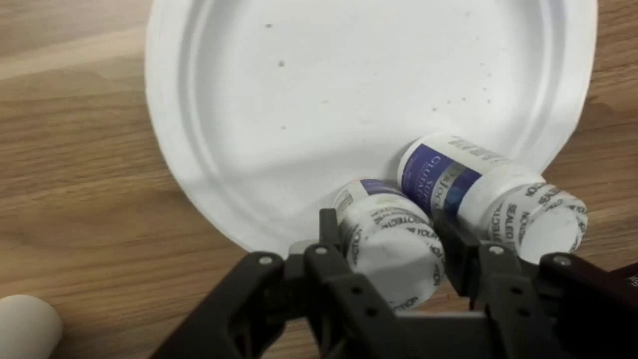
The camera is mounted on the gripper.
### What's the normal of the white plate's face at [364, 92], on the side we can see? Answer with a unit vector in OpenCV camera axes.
x=0.07, y=0.27, z=-0.96

